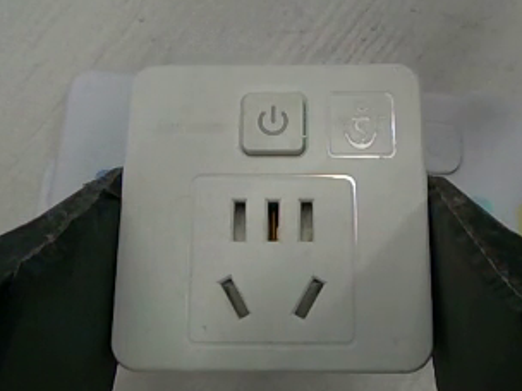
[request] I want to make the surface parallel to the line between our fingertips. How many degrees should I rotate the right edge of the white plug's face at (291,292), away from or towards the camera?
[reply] turn it away from the camera by 1°
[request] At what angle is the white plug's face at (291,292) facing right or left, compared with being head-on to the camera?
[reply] left by 2°
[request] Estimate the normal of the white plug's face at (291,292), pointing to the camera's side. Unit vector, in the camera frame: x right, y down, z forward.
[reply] (-0.08, -0.14, -0.99)
